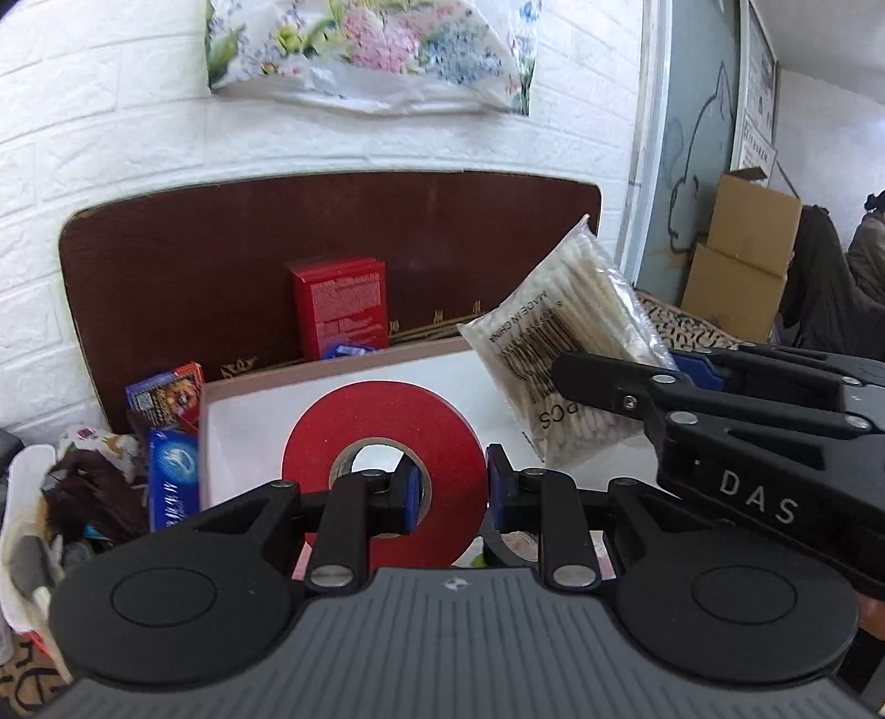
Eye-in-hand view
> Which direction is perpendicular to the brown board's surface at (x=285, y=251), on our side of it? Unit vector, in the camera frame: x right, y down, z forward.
[0.61, 0.40, -0.69]
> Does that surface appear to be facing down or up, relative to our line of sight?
Down.
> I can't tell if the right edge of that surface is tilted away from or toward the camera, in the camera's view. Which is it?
Away from the camera.
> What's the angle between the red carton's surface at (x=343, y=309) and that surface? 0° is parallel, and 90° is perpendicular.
2°.
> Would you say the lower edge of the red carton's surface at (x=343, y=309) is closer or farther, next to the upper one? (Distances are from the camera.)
Farther.
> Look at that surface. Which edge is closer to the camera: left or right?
The left edge.
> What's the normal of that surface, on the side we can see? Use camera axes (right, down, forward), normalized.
[0.59, 0.38, -0.71]
